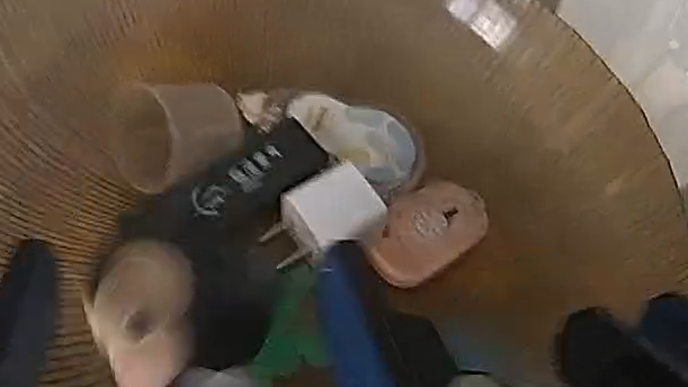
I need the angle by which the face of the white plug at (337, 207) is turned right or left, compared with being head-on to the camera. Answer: Right by 17°.
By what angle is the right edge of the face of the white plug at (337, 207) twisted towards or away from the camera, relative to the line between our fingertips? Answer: Away by 3°.
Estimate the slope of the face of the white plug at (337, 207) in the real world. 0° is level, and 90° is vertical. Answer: 14°.
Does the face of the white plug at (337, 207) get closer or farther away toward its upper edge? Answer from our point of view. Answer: Farther away.
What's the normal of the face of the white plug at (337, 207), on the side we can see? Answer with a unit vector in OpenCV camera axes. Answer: [0.28, -0.40, -0.88]
